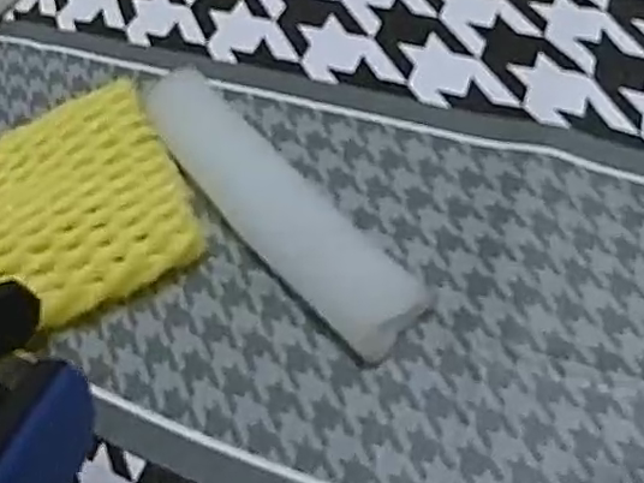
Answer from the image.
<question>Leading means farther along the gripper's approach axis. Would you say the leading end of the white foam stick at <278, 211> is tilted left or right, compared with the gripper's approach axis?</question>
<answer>Left</answer>
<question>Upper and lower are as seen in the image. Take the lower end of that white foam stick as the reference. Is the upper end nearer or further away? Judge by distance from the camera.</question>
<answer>Further away</answer>
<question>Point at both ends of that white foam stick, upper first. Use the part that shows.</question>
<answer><156, 82> and <404, 338></answer>
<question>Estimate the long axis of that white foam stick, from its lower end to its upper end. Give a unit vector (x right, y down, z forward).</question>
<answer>[-0.61, -0.61, 0.50]</answer>
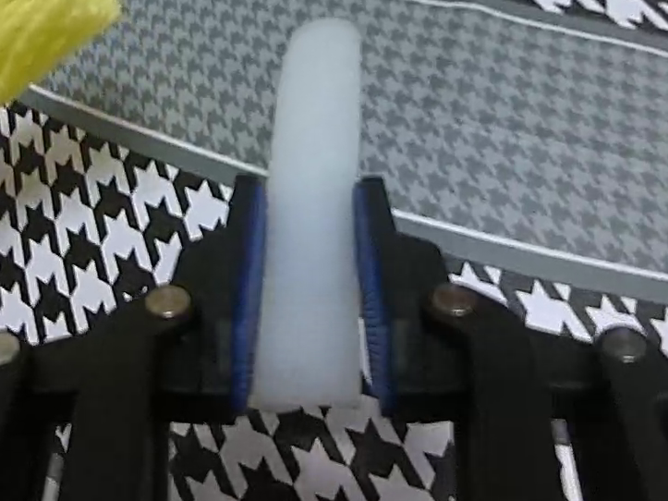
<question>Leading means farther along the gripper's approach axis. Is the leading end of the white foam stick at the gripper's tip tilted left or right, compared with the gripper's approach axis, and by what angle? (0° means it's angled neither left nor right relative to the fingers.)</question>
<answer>Right by 3 degrees</answer>
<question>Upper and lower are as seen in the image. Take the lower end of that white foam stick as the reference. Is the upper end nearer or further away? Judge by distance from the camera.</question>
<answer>Further away</answer>
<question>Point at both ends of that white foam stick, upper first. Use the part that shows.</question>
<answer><321, 19> and <306, 411></answer>
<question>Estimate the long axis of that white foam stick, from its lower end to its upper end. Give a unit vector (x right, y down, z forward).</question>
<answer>[0.02, -0.94, 0.34]</answer>
